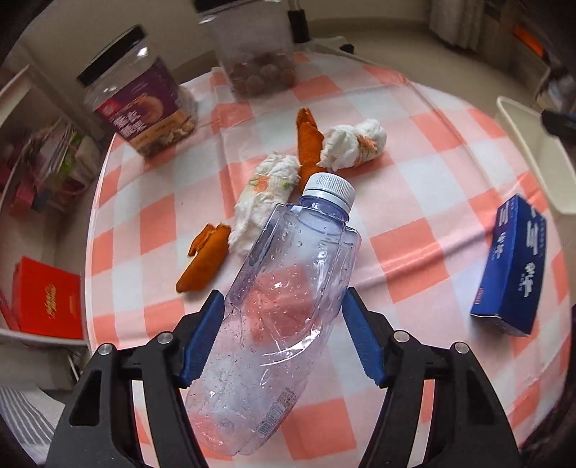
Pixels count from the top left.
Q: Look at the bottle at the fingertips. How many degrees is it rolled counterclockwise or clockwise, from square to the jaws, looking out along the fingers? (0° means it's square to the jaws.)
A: clockwise by 23°
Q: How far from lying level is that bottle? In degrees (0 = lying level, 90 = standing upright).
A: 2°
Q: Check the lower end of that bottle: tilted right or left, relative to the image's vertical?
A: left
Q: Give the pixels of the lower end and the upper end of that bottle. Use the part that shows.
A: [217, 452] and [332, 173]
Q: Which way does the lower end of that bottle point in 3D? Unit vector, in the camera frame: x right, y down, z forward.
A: (-0.36, 0.91, -0.20)
